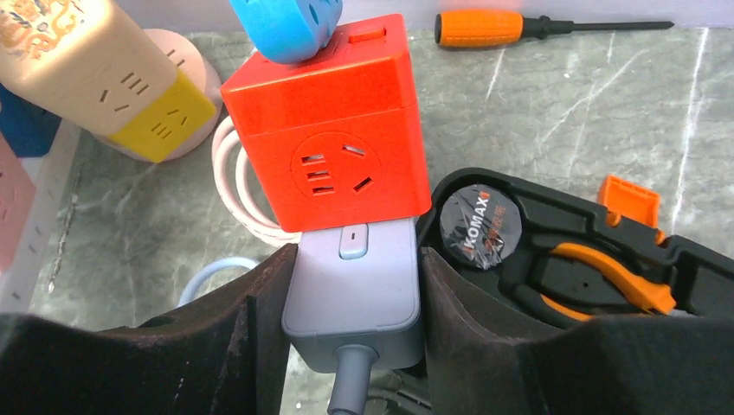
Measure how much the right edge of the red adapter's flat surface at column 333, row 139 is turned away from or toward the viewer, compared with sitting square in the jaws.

0°.

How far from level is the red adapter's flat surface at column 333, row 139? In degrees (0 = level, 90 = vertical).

49°.

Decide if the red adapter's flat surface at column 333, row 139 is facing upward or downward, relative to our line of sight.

Downward.

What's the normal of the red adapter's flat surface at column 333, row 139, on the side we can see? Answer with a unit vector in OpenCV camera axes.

(-0.02, 0.60, -0.80)

